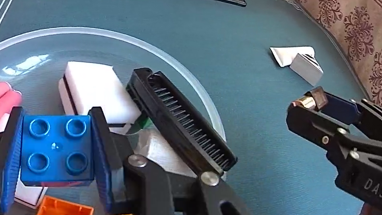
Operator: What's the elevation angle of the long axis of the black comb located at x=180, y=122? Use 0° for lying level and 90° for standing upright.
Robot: 2°
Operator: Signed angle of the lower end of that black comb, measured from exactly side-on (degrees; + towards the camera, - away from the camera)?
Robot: 18
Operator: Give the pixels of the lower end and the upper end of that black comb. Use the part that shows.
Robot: x=224, y=175 and x=133, y=70
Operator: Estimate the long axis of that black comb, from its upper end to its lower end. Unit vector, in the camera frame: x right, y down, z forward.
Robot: (0.67, 0.68, -0.30)
